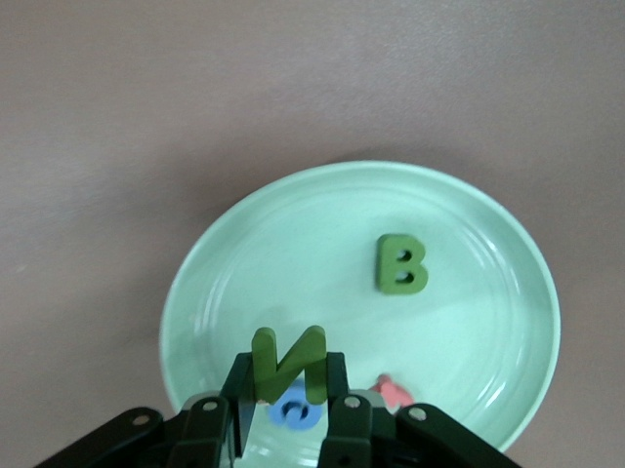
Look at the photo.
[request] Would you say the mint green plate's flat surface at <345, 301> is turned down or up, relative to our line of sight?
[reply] down
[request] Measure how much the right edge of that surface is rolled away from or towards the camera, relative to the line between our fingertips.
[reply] 1 degree towards
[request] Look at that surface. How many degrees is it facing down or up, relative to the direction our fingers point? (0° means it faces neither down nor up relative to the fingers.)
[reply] 10 degrees down
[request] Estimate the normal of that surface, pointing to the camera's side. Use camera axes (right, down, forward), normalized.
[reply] [-0.01, 0.29, -0.96]
